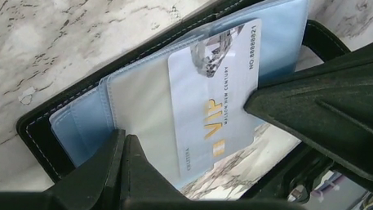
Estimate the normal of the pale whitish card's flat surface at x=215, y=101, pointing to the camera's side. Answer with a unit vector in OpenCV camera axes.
x=0.58, y=0.49, z=-0.66

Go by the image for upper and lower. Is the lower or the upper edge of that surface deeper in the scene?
the lower edge

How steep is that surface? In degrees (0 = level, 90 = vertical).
6°

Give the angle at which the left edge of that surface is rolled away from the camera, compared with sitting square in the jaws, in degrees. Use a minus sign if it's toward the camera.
-28

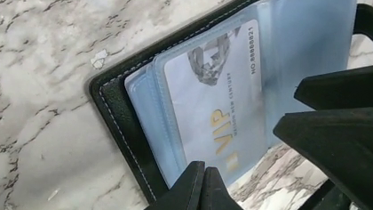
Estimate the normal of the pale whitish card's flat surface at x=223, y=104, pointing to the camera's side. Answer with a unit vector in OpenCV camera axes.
x=0.59, y=0.37, z=-0.72

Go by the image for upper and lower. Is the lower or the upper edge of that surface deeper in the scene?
the lower edge

